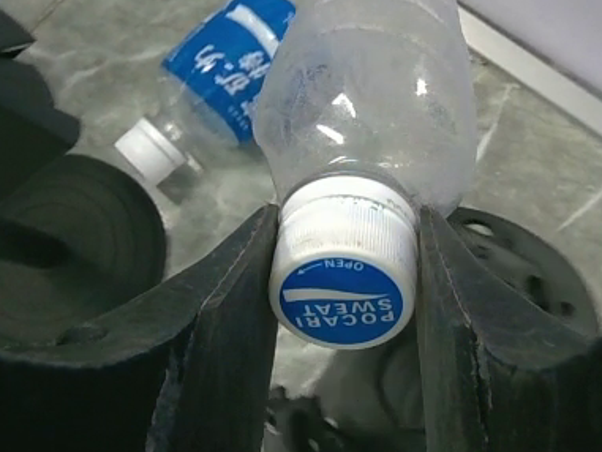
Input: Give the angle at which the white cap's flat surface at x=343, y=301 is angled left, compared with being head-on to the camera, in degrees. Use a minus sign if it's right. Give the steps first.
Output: Normal (right, down, forward): x=-0.10, y=0.58, z=-0.81
Result: 4
